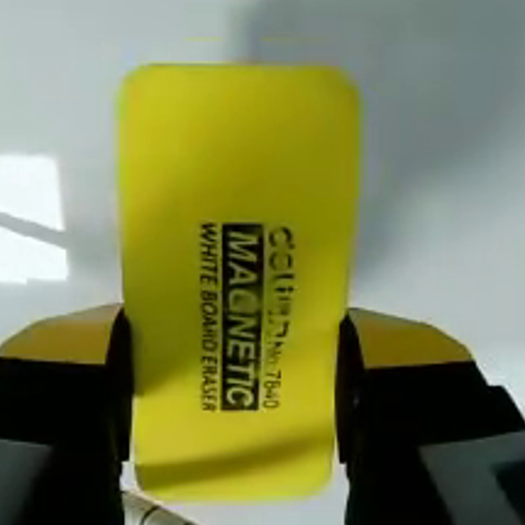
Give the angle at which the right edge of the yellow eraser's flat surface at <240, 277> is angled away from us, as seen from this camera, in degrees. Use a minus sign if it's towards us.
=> 2
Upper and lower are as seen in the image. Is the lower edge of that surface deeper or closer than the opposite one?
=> deeper
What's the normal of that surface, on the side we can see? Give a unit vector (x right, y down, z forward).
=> x=0.08, y=0.28, z=-0.96
